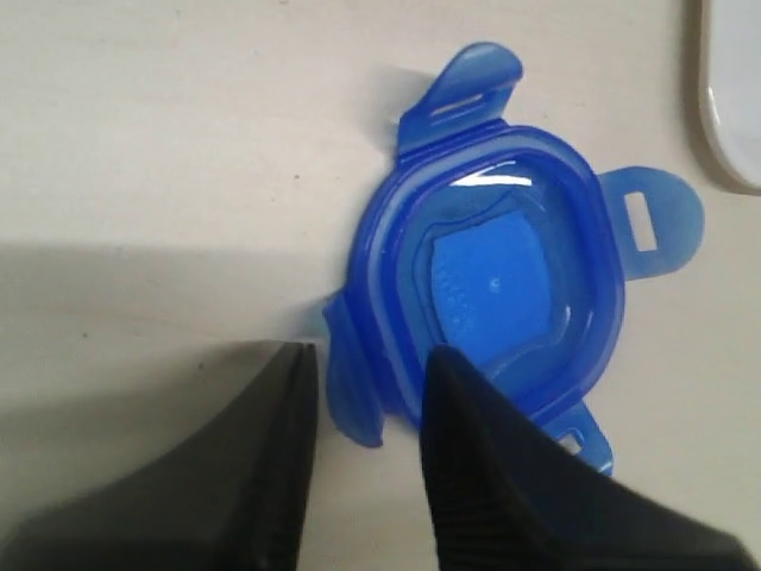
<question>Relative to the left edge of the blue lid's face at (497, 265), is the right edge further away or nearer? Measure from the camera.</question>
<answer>further away</answer>
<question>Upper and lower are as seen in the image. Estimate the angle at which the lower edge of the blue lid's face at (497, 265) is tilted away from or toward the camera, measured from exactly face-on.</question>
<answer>3 degrees away from the camera</answer>
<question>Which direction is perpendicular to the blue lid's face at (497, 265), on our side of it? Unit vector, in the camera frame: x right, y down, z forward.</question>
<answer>(0.45, 0.08, -0.89)</answer>
